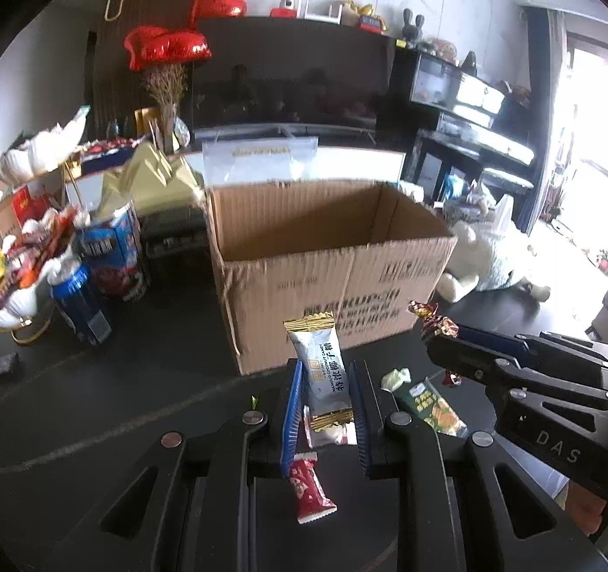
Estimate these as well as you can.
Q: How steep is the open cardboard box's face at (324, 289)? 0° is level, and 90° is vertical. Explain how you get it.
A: Normal (right, down, forward): [0.32, 0.67, -0.67]
Up: [0.06, -0.75, -0.66]
Result: 88 degrees
